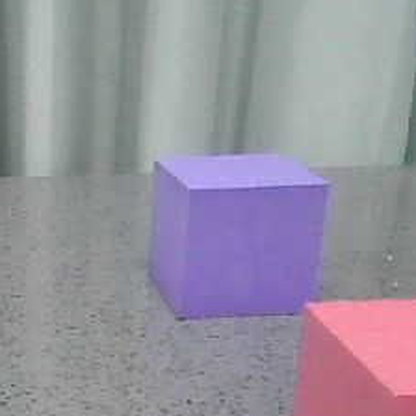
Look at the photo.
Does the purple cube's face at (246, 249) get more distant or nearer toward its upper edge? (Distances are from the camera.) nearer
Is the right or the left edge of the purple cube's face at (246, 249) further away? the right edge
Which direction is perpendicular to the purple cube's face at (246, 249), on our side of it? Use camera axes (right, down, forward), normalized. (0.29, 0.29, -0.91)
